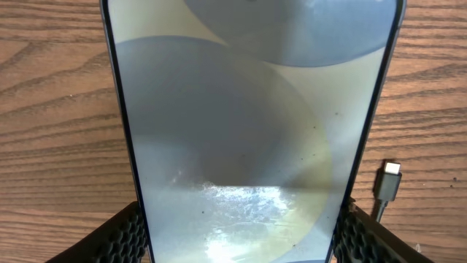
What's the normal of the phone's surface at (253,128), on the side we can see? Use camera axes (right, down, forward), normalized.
x=-0.02, y=0.41, z=-0.91

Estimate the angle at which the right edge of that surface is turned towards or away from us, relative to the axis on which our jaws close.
1 degree towards

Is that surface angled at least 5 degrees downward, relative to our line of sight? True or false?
true

